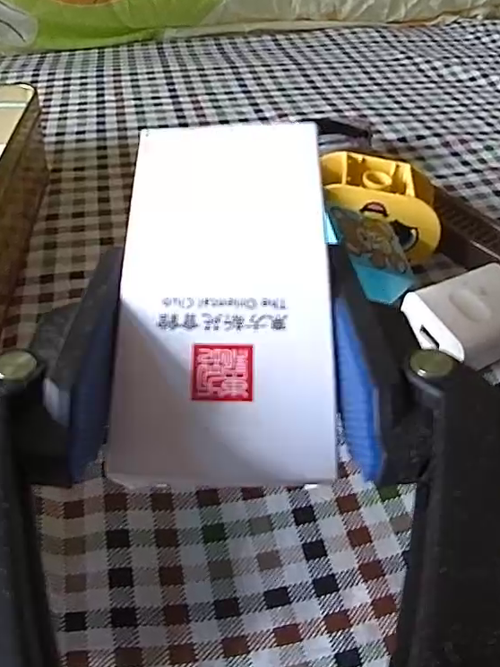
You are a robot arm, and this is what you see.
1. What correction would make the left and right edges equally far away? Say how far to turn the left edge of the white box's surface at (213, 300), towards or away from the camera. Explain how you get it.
Normal (right, down, forward): (0.00, -0.27, -0.96)
Result: turn it 4 degrees towards the camera
